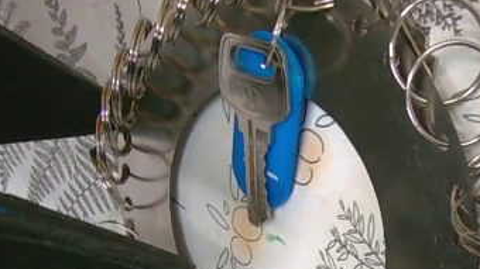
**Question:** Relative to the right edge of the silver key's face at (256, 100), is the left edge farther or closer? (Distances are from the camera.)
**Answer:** Farther.

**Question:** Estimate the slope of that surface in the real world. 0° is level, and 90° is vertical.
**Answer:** 5°.

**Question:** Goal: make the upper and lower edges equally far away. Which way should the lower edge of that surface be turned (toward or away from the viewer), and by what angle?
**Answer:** Turn it toward the viewer by 3°.

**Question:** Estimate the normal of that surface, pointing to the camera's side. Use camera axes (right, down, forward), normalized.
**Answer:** [-0.64, 0.09, -0.76]

